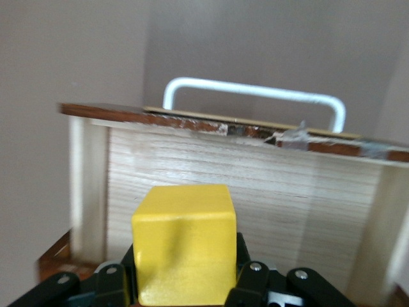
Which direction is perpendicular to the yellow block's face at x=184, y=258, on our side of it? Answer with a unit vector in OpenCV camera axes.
[0.03, 0.11, -0.99]

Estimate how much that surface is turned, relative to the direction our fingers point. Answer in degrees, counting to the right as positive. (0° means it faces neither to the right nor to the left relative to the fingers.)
2

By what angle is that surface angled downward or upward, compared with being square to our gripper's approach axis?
0 degrees

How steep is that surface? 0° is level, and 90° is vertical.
11 degrees

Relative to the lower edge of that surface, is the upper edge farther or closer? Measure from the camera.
closer

